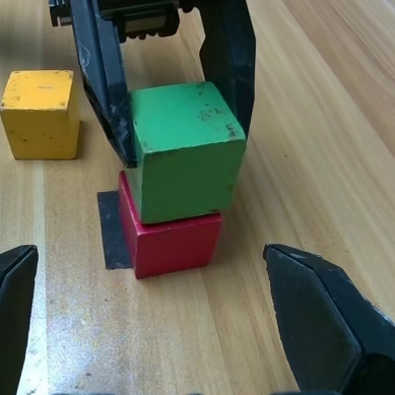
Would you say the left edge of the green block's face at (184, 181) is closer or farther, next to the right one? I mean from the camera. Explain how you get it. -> Normal (right, down, forward): (0.28, 0.69, -0.67)
Result: Closer.
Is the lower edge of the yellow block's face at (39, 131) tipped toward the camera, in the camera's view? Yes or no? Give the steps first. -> Normal (right, down, forward): (0.13, 0.72, -0.68)
Result: No.
